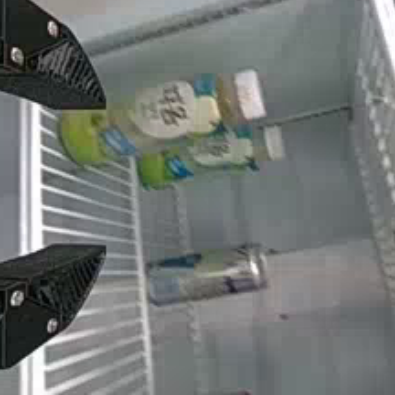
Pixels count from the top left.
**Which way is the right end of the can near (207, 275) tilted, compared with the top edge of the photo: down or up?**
Up

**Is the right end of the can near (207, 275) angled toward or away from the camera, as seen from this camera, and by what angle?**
16° toward the camera

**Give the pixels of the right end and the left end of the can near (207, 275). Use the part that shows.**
(266, 266) and (147, 285)

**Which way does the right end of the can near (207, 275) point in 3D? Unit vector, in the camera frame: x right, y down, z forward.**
[0.95, -0.18, -0.26]

